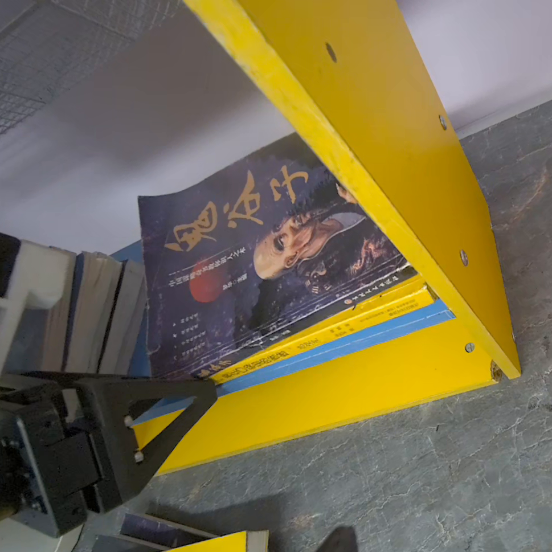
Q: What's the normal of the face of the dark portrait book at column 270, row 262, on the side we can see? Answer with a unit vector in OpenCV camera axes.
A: (-0.68, -0.38, -0.63)
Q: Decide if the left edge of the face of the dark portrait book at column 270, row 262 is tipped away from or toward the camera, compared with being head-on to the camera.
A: away
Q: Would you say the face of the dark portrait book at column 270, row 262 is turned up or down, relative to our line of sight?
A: up
